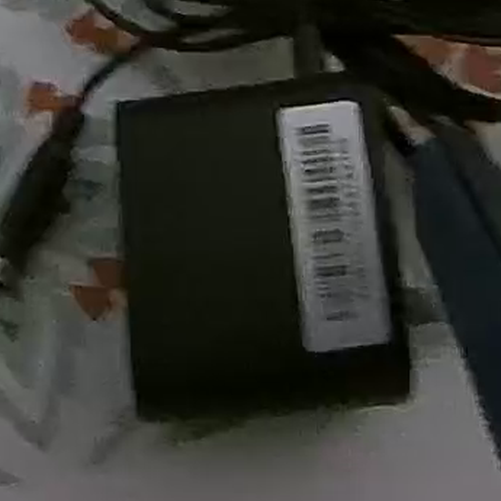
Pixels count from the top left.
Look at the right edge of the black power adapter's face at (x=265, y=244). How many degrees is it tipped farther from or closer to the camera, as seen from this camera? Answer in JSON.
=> {"direction": "closer", "degrees": 1}
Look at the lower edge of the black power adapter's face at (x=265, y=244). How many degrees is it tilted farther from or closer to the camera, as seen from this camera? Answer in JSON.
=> {"direction": "closer", "degrees": 8}
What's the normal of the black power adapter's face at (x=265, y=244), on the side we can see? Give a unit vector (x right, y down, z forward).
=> [-0.03, -0.12, -0.99]
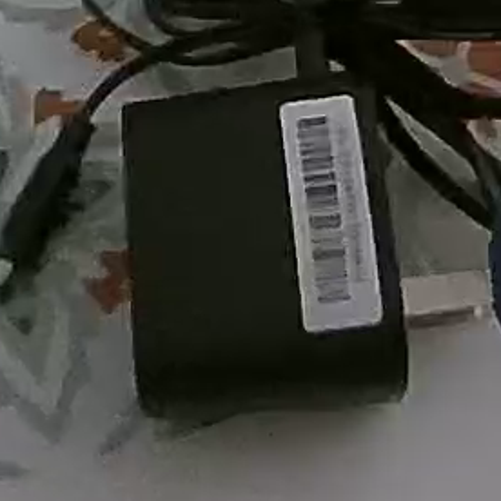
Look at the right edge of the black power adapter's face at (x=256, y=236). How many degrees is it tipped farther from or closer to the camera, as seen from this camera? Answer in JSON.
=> {"direction": "closer", "degrees": 3}
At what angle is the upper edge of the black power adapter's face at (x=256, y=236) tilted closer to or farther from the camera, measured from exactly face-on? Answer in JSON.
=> {"direction": "farther", "degrees": 15}
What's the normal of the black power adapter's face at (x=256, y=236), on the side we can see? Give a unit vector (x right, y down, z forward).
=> [-0.06, -0.24, -0.97]
